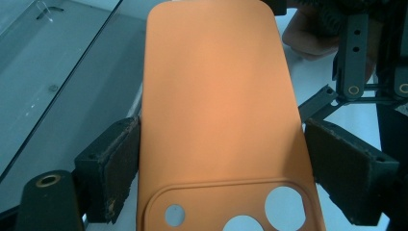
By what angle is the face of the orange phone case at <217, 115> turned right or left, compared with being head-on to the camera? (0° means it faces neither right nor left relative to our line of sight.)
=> 5 degrees right
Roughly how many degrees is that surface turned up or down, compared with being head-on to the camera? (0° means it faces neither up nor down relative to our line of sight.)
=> 22 degrees up
